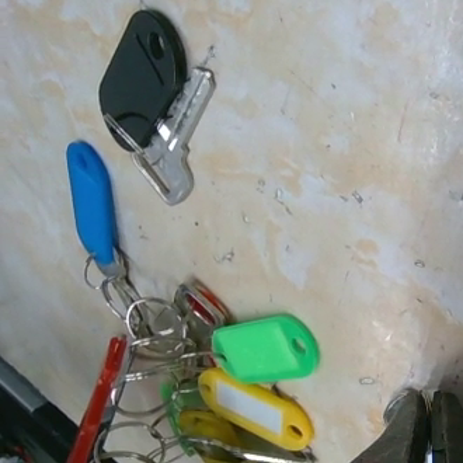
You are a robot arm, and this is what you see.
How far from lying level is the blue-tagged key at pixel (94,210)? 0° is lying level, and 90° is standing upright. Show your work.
Ends: lower (106,276); upper (83,142)
Axis, upper to lower (right, down, forward): (-0.01, 0.88, 0.47)
Up: (-0.76, 0.36, -0.54)
Result: 4°.

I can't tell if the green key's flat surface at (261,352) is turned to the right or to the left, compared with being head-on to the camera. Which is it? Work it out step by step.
Normal (right, down, forward): (-0.70, 0.34, -0.63)
Result: To the left.

